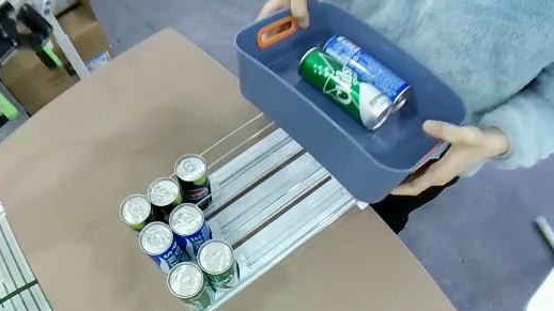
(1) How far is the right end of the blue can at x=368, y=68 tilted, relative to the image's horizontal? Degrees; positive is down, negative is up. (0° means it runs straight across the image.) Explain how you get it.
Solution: Ends: right x=408, y=98; left x=327, y=41
Result: 35
